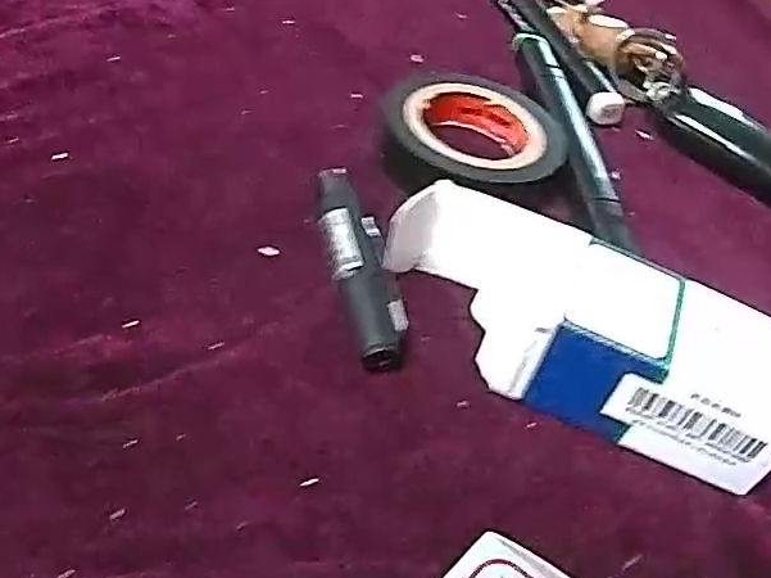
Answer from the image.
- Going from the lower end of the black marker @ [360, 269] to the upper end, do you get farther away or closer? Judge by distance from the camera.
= farther away
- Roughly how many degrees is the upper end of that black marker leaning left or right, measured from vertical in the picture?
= left by 19°
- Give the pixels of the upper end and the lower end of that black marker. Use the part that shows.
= [326, 169] and [395, 368]
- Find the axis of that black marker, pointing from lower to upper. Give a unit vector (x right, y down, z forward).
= (-0.28, -0.77, 0.57)
